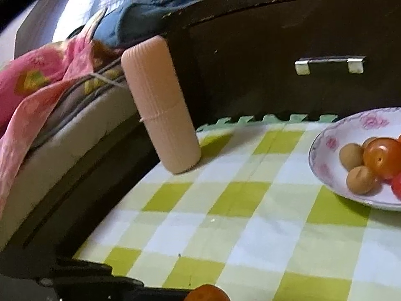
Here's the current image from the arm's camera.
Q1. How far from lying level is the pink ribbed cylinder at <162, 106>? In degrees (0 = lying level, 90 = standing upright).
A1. 86°

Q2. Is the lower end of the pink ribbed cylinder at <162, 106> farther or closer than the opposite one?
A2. Farther

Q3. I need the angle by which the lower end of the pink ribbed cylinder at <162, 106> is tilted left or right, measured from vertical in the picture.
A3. Right by 21°

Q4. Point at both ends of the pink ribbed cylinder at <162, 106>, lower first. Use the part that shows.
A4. <187, 169> and <140, 43>

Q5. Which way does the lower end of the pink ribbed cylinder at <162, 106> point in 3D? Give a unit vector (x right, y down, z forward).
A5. (0.36, 0.85, 0.38)

